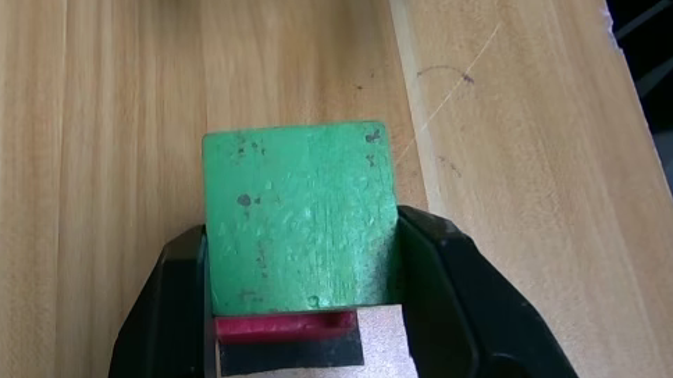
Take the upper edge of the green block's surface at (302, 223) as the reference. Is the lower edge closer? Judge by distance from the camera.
Yes.

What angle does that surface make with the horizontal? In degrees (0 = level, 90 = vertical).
5 deg.

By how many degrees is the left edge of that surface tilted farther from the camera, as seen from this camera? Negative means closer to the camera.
-4

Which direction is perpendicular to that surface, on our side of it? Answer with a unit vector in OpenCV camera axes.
(0.12, -0.27, -0.96)

